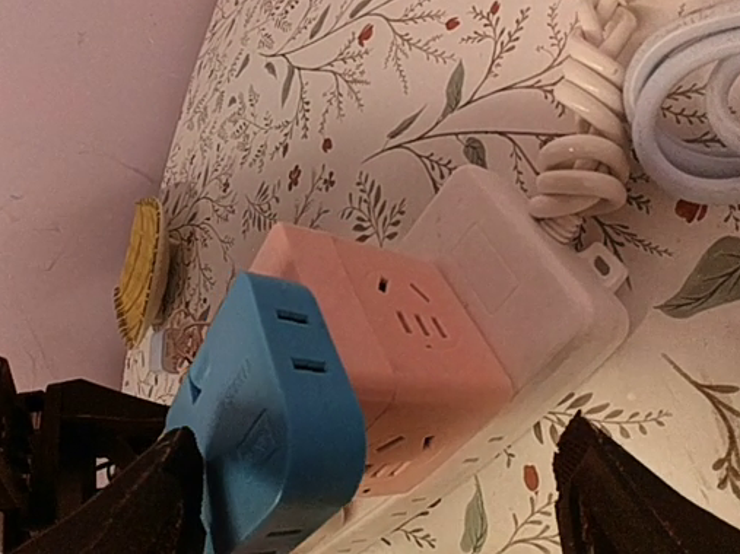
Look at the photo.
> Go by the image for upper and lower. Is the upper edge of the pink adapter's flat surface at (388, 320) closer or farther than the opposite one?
farther
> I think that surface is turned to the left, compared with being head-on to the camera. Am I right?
nope
